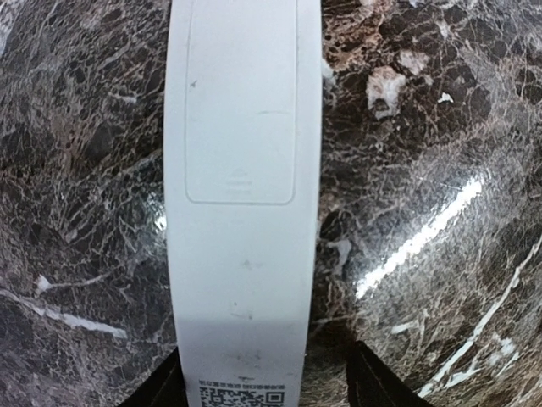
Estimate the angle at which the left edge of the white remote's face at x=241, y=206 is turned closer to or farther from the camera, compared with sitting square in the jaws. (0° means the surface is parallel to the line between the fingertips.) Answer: 0°
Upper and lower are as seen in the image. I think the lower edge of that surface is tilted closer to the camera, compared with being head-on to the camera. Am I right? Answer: No
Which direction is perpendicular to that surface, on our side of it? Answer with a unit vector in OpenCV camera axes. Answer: [0.01, 0.16, -0.99]
